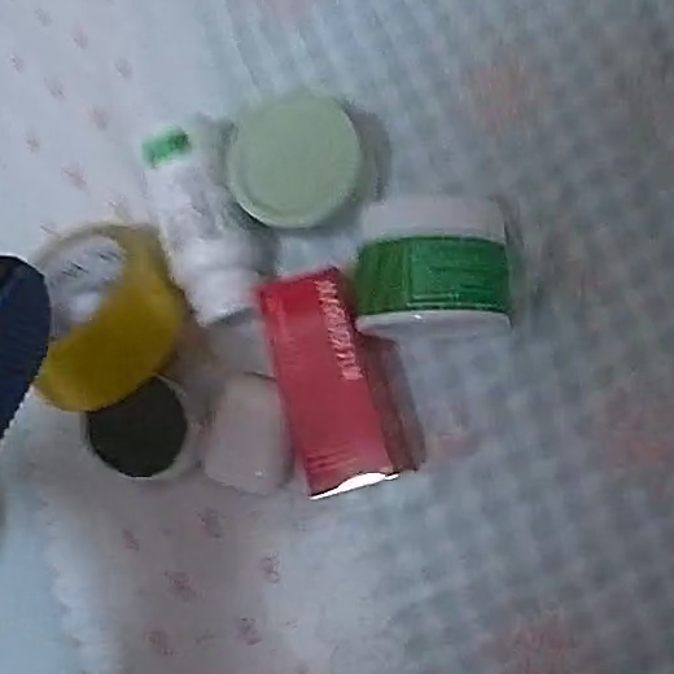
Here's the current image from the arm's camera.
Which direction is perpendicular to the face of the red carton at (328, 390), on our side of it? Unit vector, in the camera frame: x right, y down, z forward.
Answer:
(-0.21, -0.14, -0.97)
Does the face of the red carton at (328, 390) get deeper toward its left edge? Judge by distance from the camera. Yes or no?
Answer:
yes
